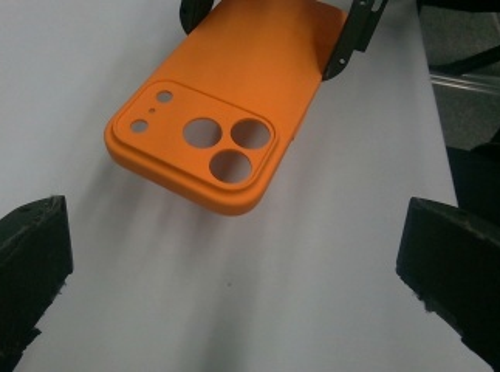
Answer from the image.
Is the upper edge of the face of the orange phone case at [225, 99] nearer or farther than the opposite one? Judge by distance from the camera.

farther

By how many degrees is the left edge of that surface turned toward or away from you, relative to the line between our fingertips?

toward by 2°

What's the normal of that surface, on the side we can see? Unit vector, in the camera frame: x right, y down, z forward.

[0.15, -0.53, -0.84]

